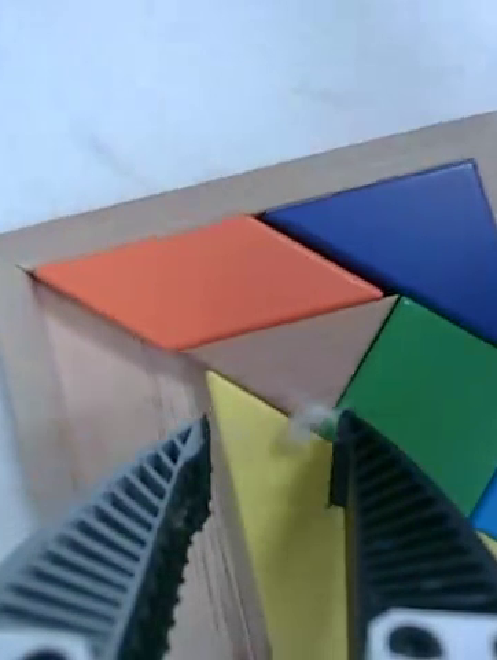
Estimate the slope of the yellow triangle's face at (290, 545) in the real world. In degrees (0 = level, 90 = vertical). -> 3°.
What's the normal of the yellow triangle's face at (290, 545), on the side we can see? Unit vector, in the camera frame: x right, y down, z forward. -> x=-0.01, y=-0.06, z=-1.00
